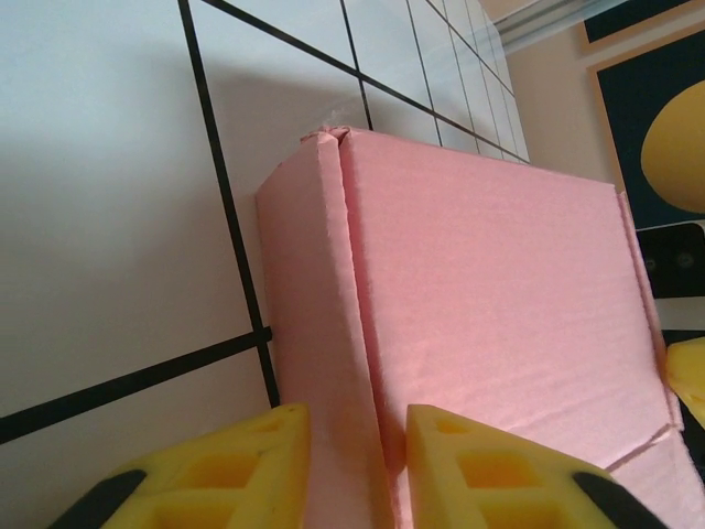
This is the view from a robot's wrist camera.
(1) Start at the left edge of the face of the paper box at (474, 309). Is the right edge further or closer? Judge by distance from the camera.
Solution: further
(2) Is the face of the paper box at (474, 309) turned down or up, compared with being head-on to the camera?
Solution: up
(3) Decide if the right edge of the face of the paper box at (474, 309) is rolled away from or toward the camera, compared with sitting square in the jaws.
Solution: away from the camera
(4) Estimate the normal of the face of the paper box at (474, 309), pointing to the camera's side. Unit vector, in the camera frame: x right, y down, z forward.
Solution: (0.58, -0.21, -0.79)
